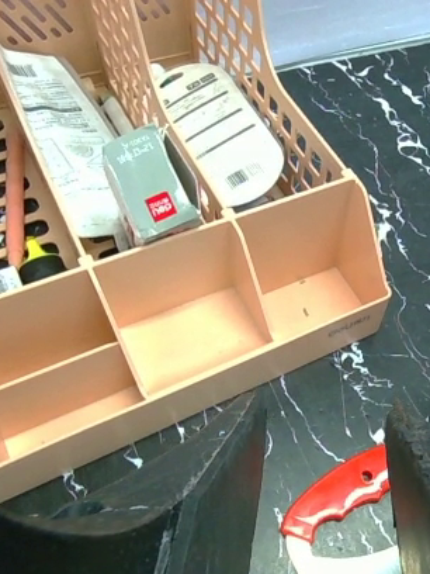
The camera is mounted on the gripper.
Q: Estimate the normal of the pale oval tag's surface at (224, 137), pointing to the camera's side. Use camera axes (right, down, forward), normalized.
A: x=-0.37, y=-0.49, z=-0.79
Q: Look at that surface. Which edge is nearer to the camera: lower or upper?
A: the lower edge
